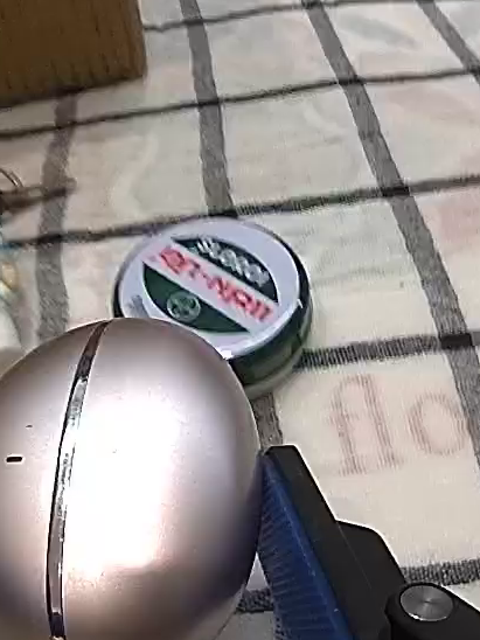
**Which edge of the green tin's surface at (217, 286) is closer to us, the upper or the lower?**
Lower.

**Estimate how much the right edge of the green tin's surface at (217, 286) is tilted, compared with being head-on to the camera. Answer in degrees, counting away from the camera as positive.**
-5

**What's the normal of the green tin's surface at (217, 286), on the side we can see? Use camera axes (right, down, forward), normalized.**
(-0.04, -0.60, -0.80)

